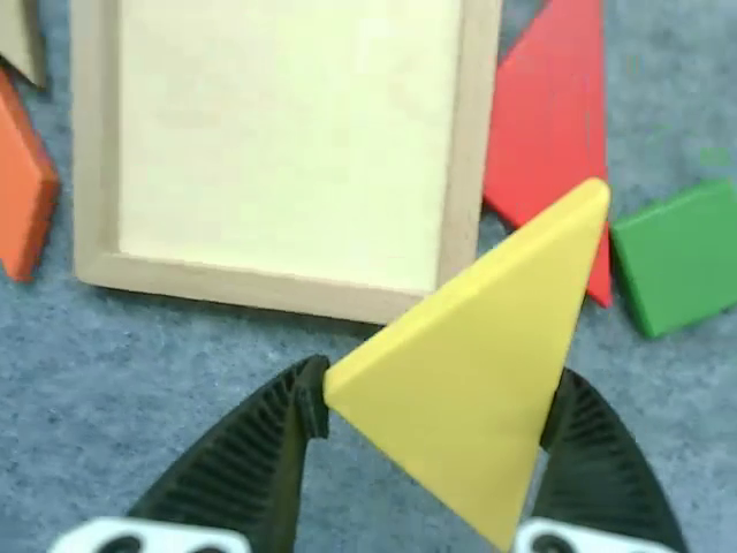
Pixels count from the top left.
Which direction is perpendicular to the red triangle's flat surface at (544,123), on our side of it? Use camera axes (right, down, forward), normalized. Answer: [-0.06, 0.09, -0.99]
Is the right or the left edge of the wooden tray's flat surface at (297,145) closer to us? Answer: right
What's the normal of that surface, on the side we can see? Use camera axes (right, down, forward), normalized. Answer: [-0.14, 0.16, -0.98]
